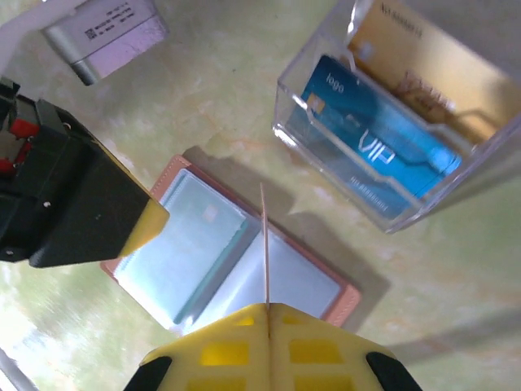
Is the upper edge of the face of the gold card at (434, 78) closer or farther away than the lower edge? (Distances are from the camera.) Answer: Closer
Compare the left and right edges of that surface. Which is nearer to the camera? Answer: The right edge
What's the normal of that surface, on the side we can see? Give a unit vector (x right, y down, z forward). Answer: [-0.65, 0.44, -0.62]
